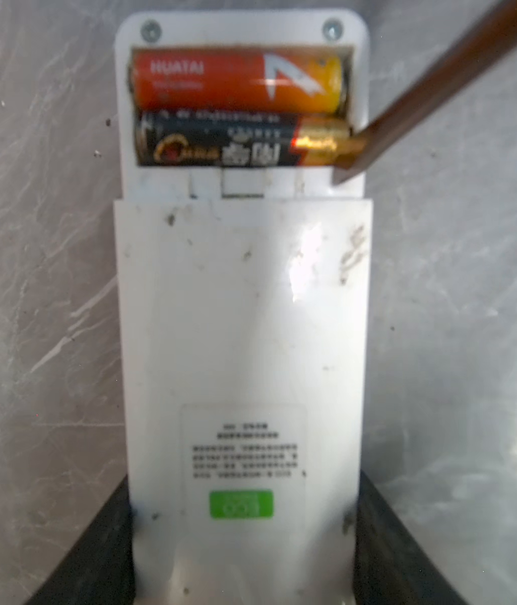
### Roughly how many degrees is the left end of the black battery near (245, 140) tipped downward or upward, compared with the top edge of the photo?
1 degree up

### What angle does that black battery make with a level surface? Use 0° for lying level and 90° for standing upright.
23 degrees

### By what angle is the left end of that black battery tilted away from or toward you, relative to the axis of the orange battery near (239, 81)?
1 degree away

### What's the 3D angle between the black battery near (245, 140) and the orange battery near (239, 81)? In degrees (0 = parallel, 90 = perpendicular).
1 degree

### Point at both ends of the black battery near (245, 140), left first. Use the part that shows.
(134, 137) and (356, 143)

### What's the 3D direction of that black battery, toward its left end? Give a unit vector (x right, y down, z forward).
x=-1.00, y=-0.03, z=-0.02

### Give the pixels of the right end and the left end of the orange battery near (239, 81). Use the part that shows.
(347, 84) and (130, 79)

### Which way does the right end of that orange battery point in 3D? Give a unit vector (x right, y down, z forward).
x=1.00, y=0.02, z=0.04

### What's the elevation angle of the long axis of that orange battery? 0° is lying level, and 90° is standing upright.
24 degrees

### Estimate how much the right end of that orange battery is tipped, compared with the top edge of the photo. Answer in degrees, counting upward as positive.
-1

